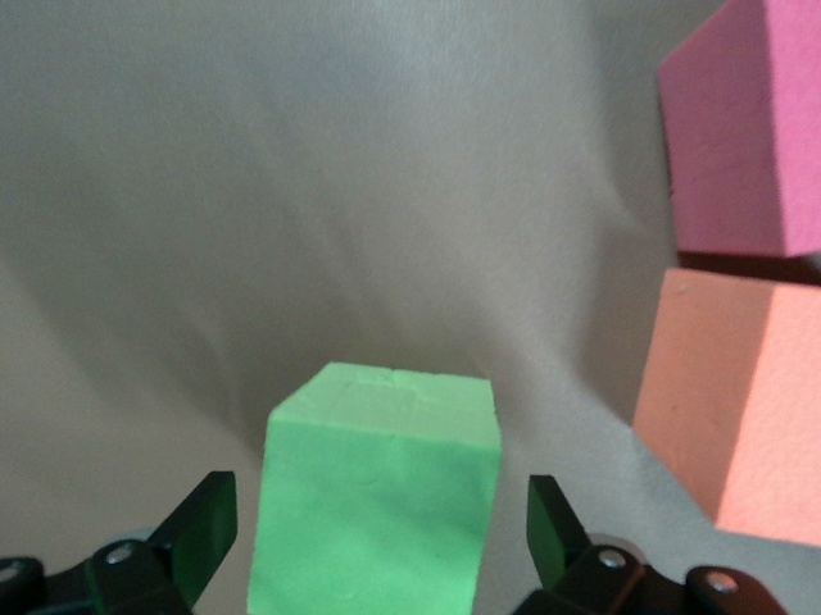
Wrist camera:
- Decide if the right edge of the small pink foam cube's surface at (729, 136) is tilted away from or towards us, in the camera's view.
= Towards
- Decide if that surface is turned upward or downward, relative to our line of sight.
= Down
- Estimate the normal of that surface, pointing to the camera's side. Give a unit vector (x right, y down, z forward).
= [-0.98, 0.16, 0.14]
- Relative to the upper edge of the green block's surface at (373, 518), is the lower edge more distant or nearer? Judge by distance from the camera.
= More distant
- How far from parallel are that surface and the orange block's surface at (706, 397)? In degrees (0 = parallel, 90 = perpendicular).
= 88 deg
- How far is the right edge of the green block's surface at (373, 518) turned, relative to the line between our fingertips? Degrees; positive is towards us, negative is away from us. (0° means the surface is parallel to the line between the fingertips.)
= 4
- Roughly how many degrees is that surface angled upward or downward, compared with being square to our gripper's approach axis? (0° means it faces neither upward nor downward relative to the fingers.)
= Down by 2 deg
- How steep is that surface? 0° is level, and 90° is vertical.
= 2 deg
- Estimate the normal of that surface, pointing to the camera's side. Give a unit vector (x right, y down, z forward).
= [-0.07, 0.10, -0.99]
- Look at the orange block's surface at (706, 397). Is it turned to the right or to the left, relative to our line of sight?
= Left
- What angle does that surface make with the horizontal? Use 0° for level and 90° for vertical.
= 89 deg
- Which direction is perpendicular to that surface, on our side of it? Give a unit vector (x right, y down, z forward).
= [-0.98, -0.15, 0.09]
